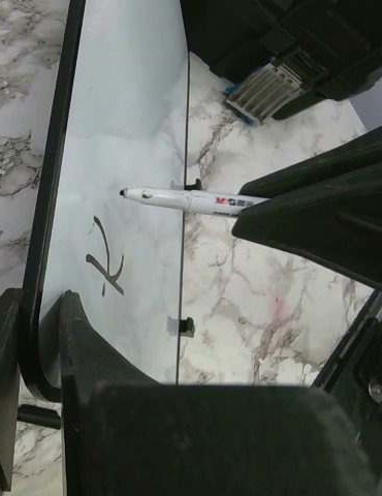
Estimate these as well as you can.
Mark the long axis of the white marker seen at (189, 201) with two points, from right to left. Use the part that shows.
(265, 209) and (119, 195)
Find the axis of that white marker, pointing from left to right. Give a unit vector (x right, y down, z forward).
[0.98, 0.15, -0.10]
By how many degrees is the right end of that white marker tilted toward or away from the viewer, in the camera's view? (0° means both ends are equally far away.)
7 deg toward
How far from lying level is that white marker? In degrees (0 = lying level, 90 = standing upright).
45 deg
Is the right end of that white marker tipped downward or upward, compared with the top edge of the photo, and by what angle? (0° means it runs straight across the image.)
6 deg down
